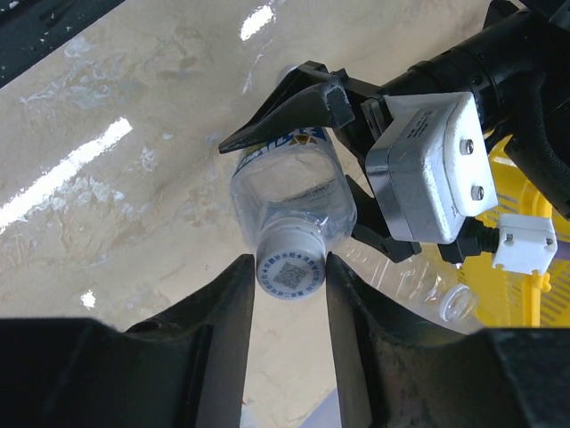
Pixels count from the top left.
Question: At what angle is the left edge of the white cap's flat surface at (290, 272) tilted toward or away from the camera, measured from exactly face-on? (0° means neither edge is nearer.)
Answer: 2 degrees toward

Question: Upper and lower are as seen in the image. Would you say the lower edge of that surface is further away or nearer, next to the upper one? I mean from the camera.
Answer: further away

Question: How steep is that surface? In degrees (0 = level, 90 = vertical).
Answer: 30 degrees

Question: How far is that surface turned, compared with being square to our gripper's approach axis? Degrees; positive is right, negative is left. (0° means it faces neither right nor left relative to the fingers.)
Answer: 2

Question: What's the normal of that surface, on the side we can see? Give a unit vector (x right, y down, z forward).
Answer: x=0.02, y=0.48, z=-0.88

